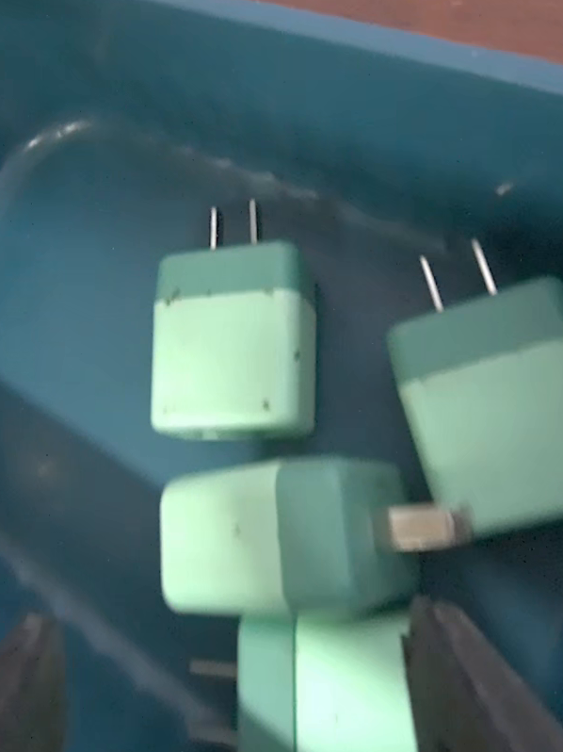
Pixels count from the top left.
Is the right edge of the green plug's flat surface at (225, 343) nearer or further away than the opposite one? nearer
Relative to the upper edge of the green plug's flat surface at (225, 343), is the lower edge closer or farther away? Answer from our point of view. closer
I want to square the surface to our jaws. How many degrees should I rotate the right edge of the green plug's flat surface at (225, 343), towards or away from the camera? turn it 23° away from the camera
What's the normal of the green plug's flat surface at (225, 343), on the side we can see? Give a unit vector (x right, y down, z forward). (-0.30, -0.23, -0.93)
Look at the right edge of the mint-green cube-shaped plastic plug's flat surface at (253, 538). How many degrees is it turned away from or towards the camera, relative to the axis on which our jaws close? 26° towards the camera
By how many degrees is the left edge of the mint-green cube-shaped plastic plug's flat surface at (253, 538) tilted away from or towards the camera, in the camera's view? 23° away from the camera
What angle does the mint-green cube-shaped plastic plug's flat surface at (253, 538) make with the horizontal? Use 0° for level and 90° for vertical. 10°
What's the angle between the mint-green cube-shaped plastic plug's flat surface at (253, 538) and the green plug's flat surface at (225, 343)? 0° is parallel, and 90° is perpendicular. 7°
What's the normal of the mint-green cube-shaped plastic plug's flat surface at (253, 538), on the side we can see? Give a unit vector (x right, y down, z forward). (-0.35, -0.11, -0.93)
